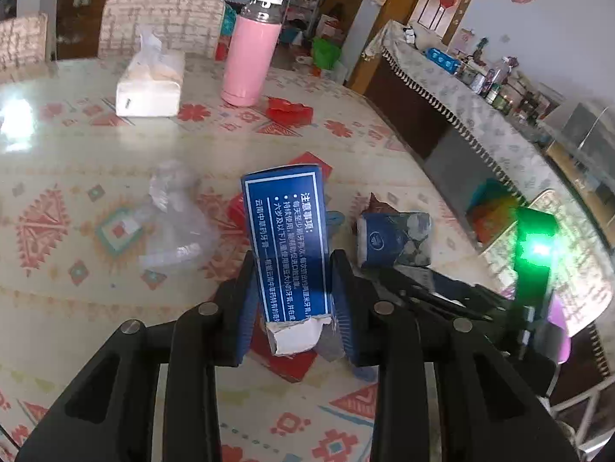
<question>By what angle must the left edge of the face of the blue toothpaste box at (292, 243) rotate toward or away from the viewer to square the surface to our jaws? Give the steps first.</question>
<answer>Normal (right, down, forward): [0.10, 0.27, -0.96]
Line between the fingertips: [1.00, 0.00, 0.06]
Result: Turn it 3 degrees away from the viewer</answer>
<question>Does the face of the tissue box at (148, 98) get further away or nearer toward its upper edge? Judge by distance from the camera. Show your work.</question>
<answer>Normal (right, down, forward): [0.33, 0.80, -0.50]
Result: Nearer</answer>
